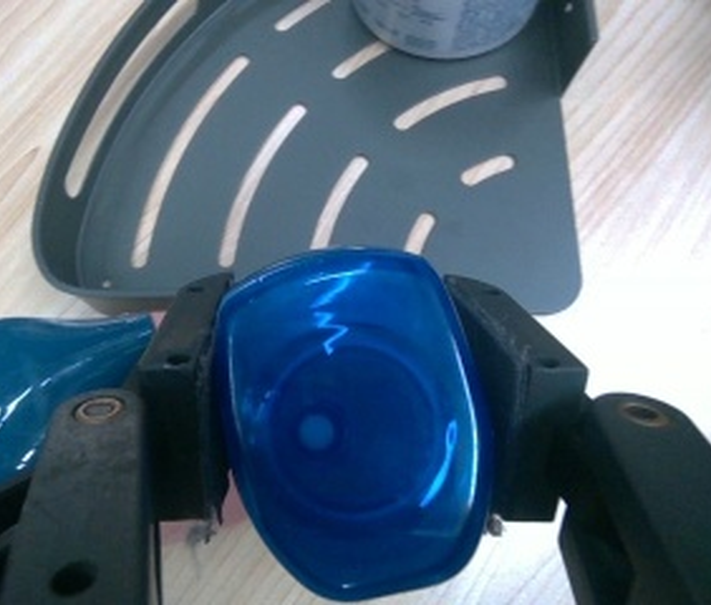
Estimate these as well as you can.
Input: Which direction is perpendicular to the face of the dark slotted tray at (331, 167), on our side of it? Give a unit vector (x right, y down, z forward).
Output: x=0.03, y=-0.23, z=-0.97
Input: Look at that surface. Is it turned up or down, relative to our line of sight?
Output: up
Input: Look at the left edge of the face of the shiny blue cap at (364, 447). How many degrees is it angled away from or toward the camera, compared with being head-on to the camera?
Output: toward by 3°
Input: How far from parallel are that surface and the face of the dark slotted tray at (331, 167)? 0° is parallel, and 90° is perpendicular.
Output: 1°
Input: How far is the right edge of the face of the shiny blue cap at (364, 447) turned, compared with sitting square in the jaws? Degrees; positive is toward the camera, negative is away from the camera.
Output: 5
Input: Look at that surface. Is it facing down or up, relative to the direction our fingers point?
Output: up
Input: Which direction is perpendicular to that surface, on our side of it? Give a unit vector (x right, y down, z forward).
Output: x=0.03, y=-0.22, z=-0.98
